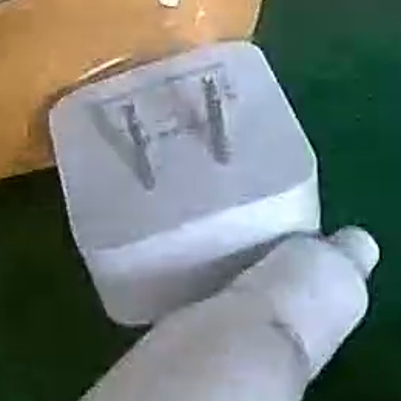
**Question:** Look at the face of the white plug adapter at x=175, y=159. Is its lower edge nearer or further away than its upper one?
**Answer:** Nearer

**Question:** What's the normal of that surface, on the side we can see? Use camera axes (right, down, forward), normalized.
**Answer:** [-0.20, -0.70, -0.69]

